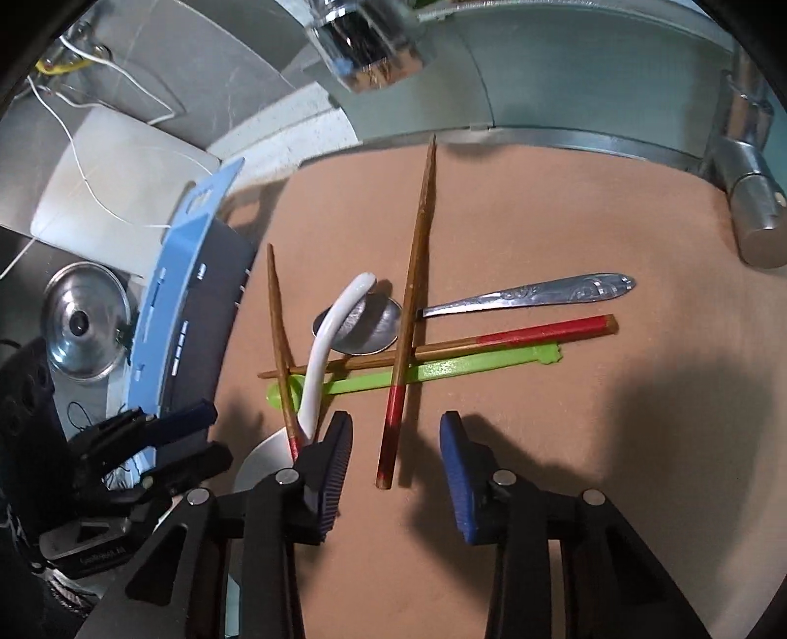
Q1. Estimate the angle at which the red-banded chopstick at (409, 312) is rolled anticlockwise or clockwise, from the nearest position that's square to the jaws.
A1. Clockwise by 10°

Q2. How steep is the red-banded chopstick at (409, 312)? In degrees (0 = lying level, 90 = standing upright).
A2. 4°

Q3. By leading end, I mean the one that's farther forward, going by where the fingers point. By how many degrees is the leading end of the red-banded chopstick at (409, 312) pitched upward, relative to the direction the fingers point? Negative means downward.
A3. 61

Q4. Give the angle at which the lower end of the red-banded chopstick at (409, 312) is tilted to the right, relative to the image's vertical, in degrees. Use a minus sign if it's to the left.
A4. -9

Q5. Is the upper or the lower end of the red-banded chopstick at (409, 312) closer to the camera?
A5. Lower

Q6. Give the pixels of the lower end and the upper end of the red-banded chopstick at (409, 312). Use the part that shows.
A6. (381, 489) and (435, 136)

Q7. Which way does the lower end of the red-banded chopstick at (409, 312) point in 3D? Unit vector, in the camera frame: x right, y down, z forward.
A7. x=-0.16, y=0.94, z=-0.31

